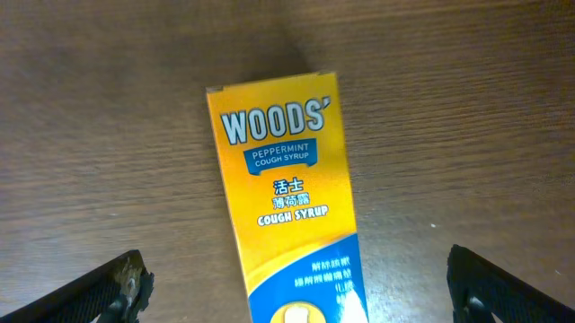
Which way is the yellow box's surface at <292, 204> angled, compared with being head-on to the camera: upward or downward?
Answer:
down
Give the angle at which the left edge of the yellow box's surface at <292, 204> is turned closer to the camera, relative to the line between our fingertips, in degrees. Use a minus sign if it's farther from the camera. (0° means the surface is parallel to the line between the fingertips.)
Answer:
2
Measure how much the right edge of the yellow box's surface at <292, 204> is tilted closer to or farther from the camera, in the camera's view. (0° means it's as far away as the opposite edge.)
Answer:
farther by 3 degrees
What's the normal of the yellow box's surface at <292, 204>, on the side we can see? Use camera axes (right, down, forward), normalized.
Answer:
x=0.04, y=0.12, z=-0.99
